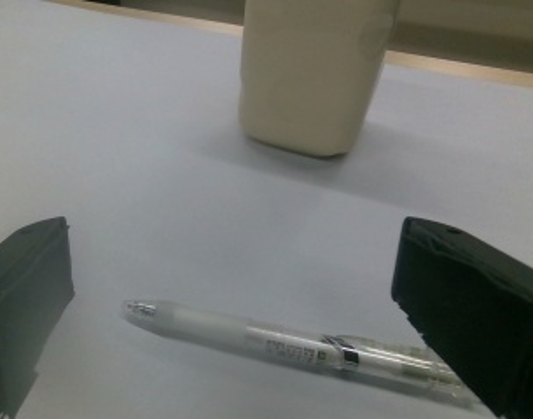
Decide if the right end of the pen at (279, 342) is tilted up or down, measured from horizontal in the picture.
down

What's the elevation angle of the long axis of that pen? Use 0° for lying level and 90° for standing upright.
1 deg

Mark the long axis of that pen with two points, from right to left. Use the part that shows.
(475, 380) and (121, 310)

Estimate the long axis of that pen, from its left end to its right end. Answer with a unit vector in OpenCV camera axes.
x=0.99, y=0.14, z=0.00

